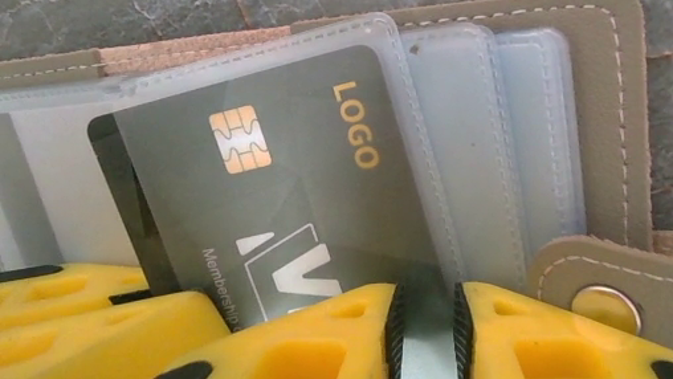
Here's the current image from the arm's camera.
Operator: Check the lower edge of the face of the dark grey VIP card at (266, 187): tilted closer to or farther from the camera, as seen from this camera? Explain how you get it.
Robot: Normal (right, down, forward): [-0.27, 0.34, -0.90]
Result: Farther from the camera
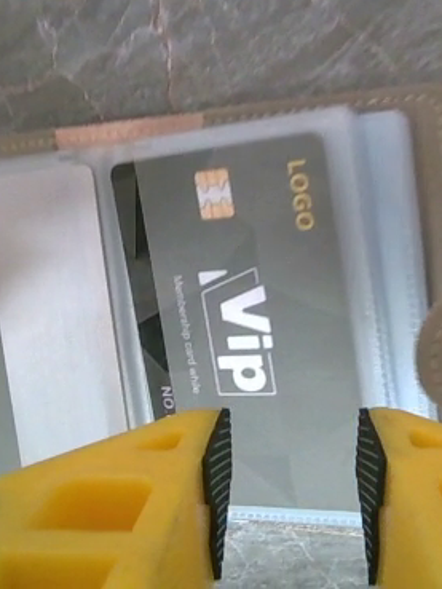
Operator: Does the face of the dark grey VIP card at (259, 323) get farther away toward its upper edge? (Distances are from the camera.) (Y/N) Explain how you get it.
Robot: Normal (right, down, forward): [-0.38, 0.26, -0.89]
Result: N
